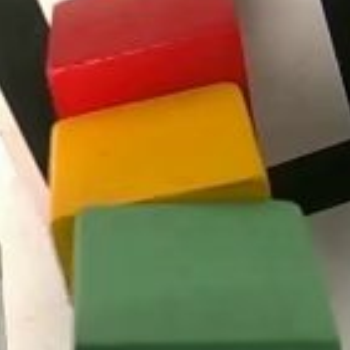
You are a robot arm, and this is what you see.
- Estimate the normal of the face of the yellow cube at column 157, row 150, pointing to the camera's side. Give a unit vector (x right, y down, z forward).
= [-0.19, -0.88, -0.44]
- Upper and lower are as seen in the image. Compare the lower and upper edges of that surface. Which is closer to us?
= lower
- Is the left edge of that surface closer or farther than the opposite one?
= farther
